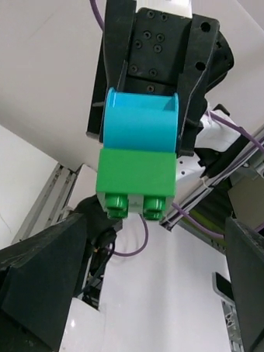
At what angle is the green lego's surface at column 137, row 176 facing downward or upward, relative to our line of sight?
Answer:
up by 25°
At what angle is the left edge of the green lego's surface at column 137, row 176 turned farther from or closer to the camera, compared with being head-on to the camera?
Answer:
farther by 3°
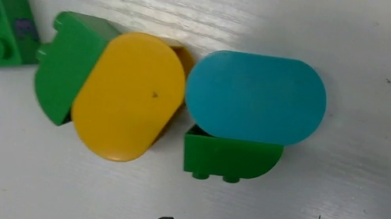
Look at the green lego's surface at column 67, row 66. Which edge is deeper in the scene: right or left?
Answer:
left
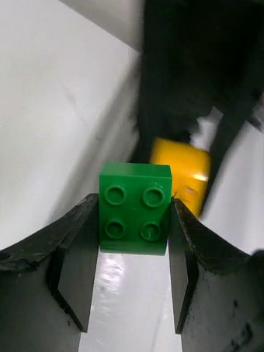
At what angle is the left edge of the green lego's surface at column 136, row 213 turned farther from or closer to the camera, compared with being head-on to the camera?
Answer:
farther by 4°
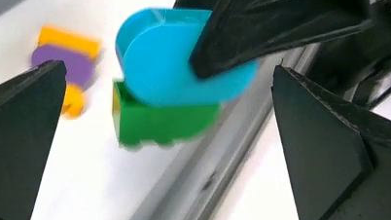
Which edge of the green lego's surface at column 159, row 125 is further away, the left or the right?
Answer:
right
